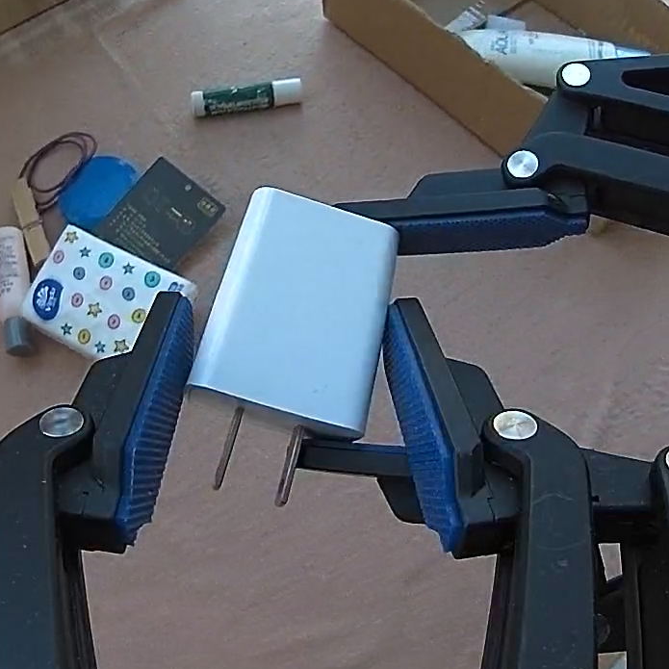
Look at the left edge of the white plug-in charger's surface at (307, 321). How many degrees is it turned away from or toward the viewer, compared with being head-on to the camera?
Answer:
Toward by 12 degrees
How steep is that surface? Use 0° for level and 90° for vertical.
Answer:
11 degrees
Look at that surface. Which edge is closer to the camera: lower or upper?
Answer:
Lower
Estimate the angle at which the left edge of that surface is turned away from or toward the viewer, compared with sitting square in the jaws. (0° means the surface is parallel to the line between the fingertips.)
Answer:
Toward by 9 degrees
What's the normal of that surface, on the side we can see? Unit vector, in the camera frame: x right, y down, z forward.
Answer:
x=0.24, y=-0.29, z=-0.93
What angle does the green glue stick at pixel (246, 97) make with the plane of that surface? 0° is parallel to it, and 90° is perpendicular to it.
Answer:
10 degrees
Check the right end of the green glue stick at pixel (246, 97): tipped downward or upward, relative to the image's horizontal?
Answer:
Up
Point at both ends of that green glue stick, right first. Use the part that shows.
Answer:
(302, 90) and (191, 105)
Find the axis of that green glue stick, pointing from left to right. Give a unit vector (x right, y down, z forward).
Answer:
x=0.97, y=-0.18, z=0.13
